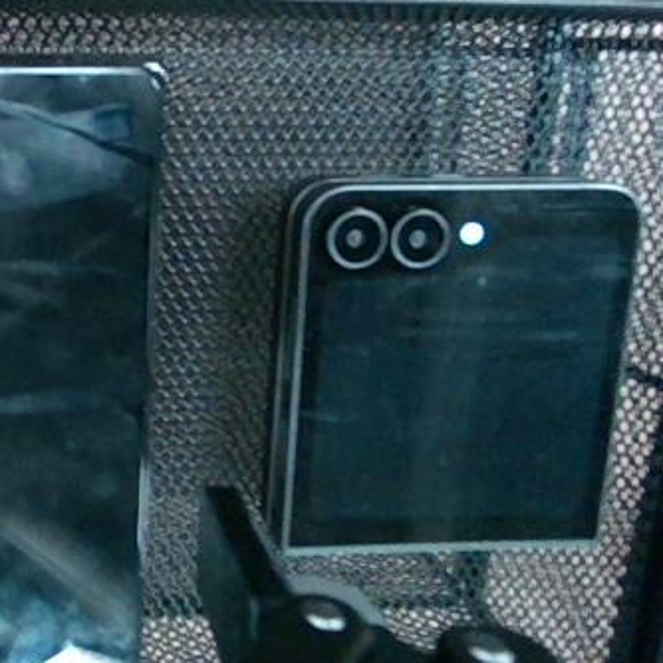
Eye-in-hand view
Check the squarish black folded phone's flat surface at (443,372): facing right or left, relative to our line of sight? right
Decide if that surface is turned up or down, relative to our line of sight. down
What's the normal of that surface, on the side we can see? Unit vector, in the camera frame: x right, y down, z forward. (0.37, 0.32, -0.87)
